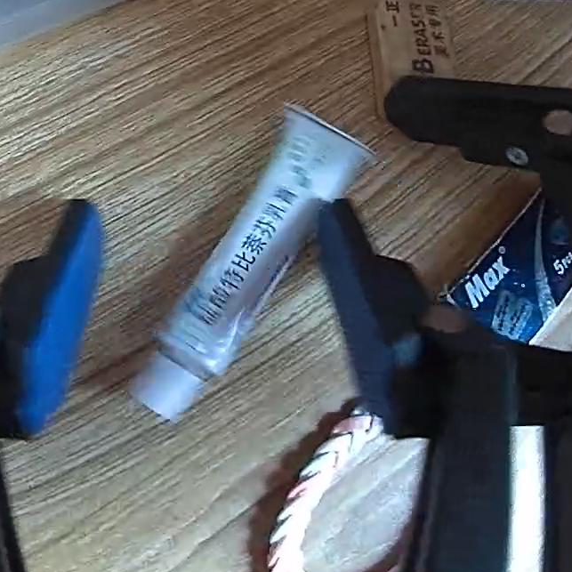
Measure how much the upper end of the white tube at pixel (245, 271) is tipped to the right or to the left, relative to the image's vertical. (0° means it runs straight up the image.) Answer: 32 degrees right
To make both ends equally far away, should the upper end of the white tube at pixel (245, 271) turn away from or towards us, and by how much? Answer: turn it 12 degrees towards us
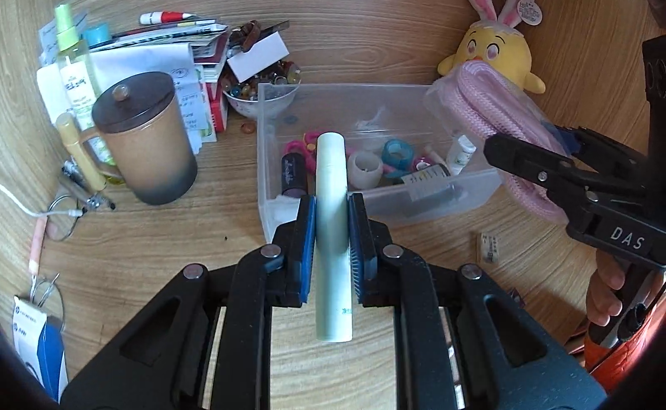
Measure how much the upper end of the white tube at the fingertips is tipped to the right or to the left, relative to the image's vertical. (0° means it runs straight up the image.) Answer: 1 degree left
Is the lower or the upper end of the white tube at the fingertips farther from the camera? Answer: upper
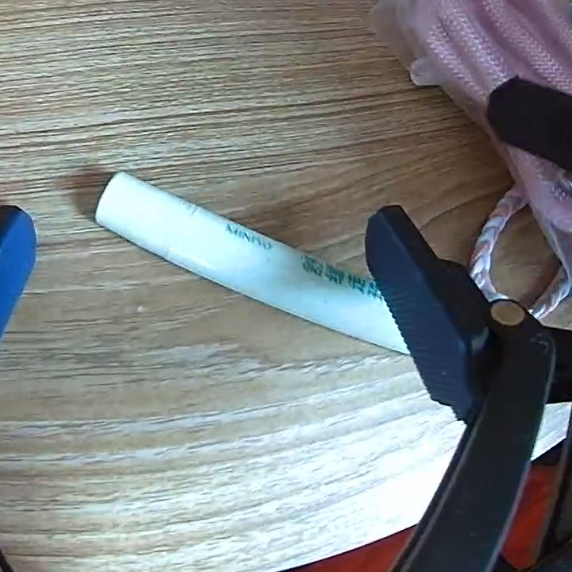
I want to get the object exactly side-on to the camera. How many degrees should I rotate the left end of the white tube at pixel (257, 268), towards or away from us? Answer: turn it 6 degrees away from us
